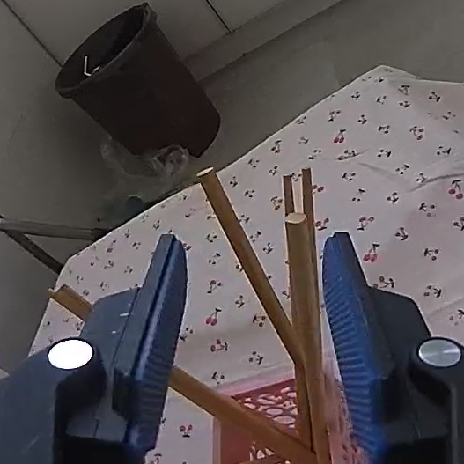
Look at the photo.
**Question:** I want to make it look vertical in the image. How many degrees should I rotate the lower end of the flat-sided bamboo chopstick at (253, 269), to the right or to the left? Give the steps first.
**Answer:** Ends: lower (304, 367); upper (203, 170)
Result: turn it to the left by 27 degrees

